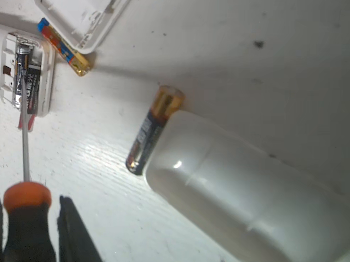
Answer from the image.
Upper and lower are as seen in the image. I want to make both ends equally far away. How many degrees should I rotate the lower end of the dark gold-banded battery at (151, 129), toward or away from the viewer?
turn it 26 degrees toward the viewer
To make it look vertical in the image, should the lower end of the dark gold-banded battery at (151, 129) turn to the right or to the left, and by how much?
turn it 27 degrees right
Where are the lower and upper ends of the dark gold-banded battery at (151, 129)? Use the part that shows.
(129, 171) and (173, 87)
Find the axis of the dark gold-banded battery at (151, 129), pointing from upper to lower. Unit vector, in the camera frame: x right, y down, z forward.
x=-0.45, y=0.80, z=0.39
